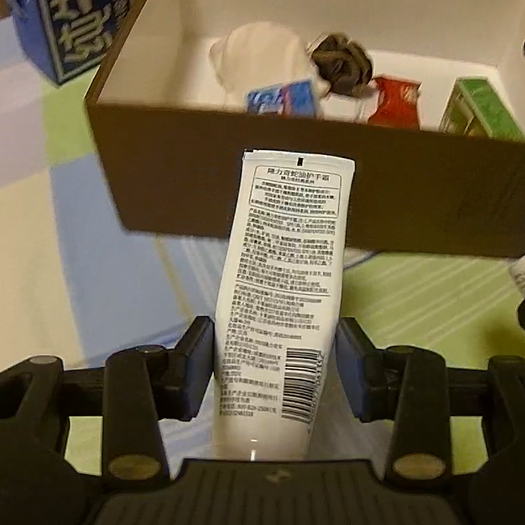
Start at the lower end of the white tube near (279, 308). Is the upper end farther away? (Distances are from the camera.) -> yes
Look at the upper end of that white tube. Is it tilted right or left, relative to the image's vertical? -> right
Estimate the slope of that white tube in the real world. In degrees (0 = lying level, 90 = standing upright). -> 8°
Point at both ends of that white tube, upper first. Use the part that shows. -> (301, 151) and (255, 464)
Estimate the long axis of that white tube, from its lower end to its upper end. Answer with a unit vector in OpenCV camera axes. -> [0.15, -0.91, 0.38]
